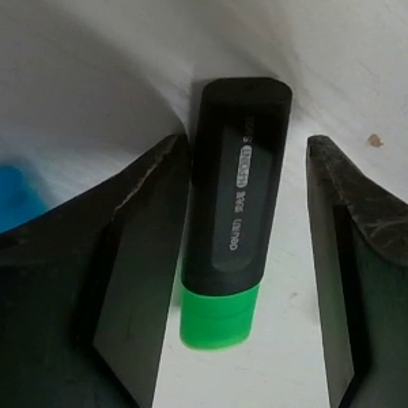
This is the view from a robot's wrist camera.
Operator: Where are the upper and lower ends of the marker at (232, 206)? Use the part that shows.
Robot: (251, 75) and (211, 350)
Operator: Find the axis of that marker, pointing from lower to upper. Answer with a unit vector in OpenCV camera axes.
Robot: x=0.08, y=-0.77, z=-0.64
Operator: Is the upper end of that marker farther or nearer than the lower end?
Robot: Nearer.
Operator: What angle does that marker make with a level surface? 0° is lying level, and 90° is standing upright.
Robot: 7°.
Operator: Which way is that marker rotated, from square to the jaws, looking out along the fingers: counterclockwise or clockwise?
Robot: Clockwise.
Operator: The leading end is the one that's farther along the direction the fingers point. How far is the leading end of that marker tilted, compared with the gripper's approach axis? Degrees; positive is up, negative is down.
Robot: 66
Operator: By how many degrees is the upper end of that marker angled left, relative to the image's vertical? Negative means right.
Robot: -8
